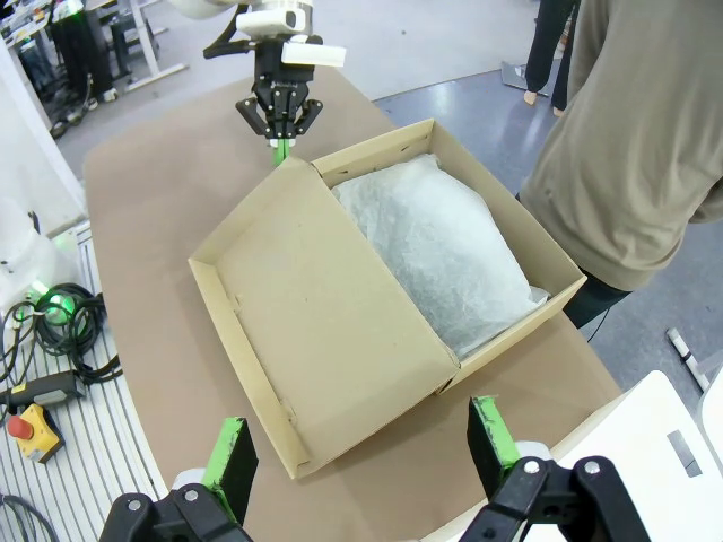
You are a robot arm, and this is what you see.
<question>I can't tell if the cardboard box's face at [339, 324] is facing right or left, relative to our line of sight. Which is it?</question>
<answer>Left.</answer>
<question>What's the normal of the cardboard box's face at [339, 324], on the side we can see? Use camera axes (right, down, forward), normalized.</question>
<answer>x=-0.50, y=-0.15, z=-0.85</answer>
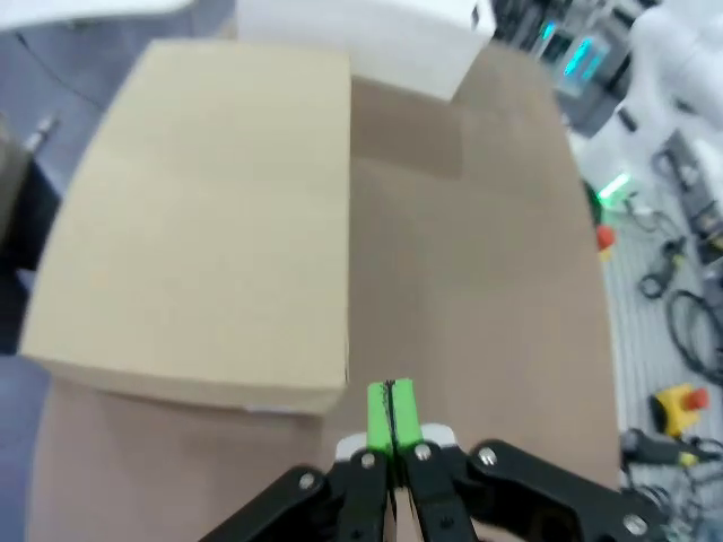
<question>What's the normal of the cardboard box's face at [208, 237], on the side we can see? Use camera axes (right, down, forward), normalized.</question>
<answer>x=0.22, y=-0.45, z=-0.87</answer>
